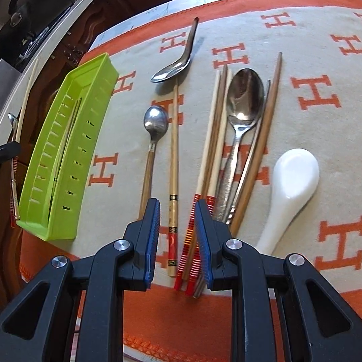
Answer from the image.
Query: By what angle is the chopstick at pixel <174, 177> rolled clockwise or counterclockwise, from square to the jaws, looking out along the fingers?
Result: CW by 1°
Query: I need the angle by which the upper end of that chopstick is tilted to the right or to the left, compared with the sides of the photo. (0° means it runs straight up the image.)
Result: right by 1°
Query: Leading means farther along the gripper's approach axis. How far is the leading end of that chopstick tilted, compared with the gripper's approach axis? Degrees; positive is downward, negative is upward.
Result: -49
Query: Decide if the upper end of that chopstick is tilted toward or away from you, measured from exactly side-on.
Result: away
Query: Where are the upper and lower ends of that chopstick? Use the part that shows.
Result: <176, 77> and <172, 276>
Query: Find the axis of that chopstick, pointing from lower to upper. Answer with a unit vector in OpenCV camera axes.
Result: [0.01, -0.95, 0.32]
